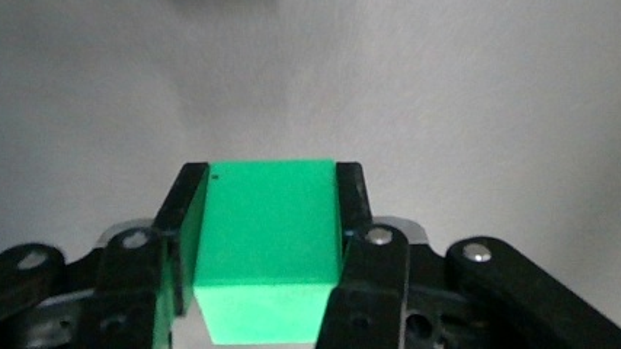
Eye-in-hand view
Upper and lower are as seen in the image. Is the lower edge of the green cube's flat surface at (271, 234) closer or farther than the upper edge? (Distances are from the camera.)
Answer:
closer
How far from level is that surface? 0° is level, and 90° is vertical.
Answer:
89 degrees
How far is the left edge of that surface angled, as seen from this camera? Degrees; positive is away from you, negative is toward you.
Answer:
5
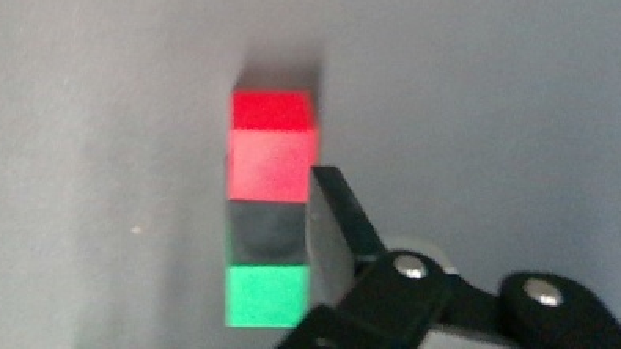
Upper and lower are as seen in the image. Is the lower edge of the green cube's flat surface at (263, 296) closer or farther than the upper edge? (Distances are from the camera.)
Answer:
farther
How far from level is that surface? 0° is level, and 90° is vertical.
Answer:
17 degrees
